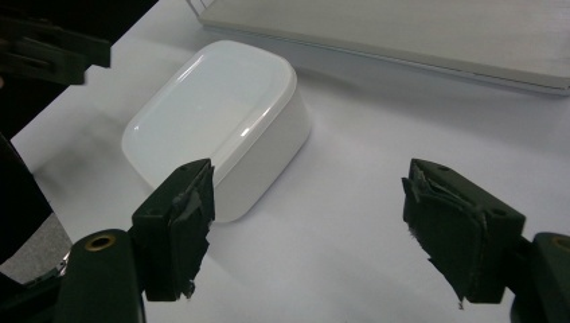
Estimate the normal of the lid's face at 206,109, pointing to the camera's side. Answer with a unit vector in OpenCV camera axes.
(-0.35, -0.48, -0.80)
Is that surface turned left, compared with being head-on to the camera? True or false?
True
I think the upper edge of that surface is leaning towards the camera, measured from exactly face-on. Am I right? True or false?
False
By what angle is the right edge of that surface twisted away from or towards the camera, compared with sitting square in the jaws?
21 deg towards
